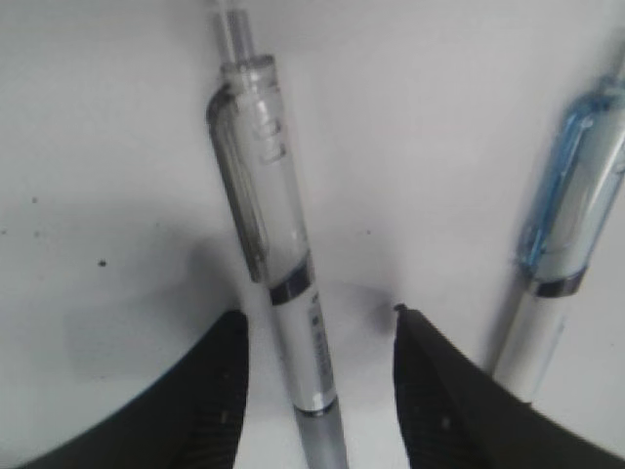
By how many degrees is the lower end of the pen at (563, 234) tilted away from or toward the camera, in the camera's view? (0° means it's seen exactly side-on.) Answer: 15° away.
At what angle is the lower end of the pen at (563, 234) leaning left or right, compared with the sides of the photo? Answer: 15° left.
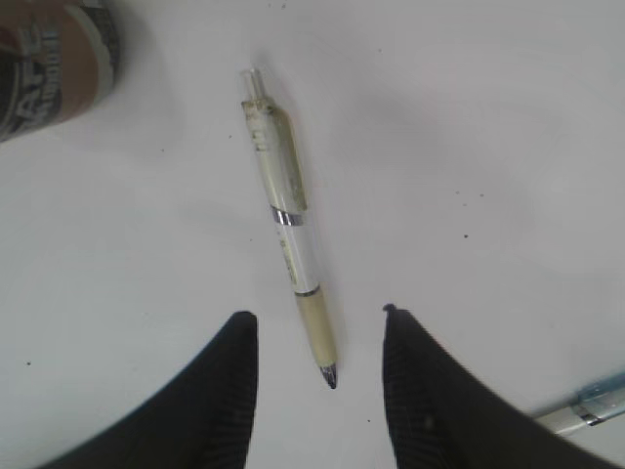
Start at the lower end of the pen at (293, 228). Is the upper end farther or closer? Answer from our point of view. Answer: Closer.
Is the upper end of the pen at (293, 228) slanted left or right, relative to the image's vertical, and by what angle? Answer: 14° left.
